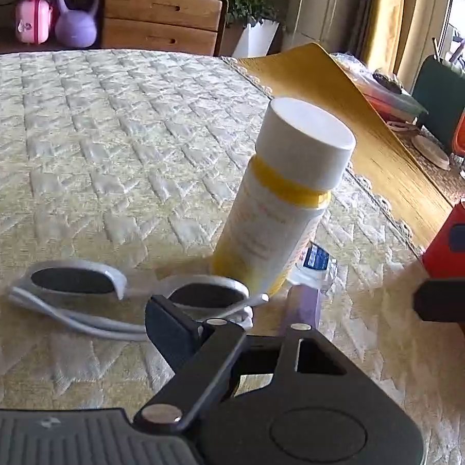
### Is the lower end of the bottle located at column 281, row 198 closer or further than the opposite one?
further

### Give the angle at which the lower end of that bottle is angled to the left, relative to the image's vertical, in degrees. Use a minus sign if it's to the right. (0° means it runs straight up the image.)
24

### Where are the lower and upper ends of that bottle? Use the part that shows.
column 236, row 287 and column 317, row 106

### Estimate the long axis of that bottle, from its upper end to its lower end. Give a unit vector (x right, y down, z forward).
[-0.34, 0.74, 0.59]

